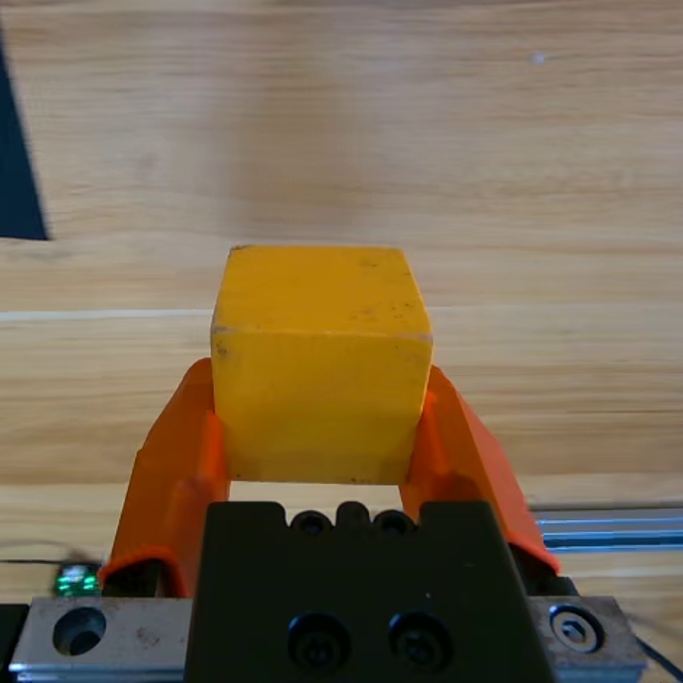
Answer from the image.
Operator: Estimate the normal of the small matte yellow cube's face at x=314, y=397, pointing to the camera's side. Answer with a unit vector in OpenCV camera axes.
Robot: x=0.06, y=0.53, z=-0.84
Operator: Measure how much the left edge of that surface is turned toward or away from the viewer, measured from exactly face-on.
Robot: 2 degrees toward the viewer
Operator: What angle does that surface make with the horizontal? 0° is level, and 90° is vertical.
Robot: 3 degrees
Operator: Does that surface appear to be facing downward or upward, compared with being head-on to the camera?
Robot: downward
